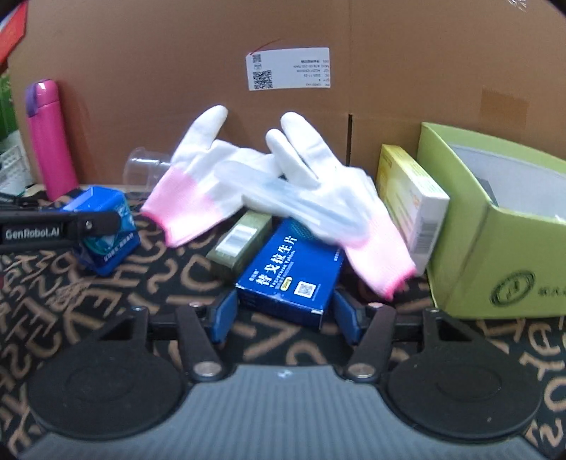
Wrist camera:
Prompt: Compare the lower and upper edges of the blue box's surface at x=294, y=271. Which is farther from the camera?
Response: The upper edge

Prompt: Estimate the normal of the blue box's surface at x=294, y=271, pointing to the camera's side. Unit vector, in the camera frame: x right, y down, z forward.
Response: [-0.01, -0.79, -0.61]

